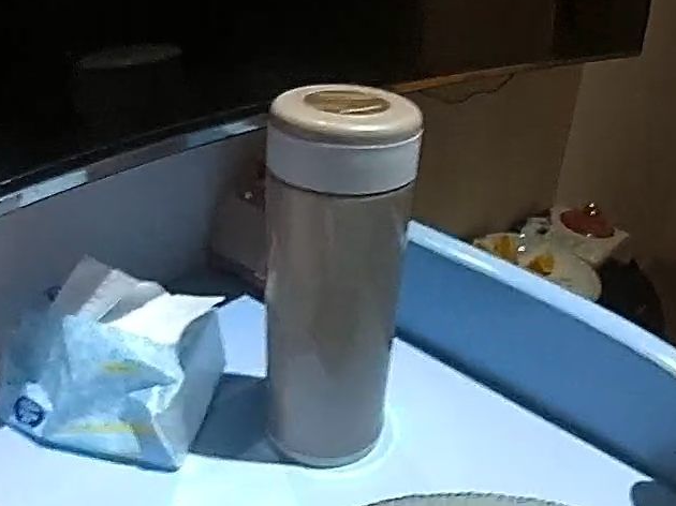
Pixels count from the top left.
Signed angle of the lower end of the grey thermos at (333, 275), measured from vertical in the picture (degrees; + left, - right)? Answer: 4
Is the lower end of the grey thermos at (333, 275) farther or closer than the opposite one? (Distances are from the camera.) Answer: Farther
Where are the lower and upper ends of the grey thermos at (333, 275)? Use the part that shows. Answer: (321, 467) and (348, 85)
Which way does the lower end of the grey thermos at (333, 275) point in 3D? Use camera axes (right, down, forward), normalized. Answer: (-0.06, 0.86, 0.51)
